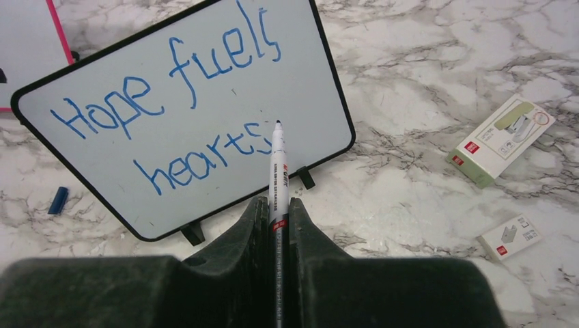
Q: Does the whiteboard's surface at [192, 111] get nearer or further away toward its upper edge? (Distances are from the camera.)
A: nearer
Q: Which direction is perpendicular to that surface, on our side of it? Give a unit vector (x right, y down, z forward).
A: [0.20, 0.47, -0.86]
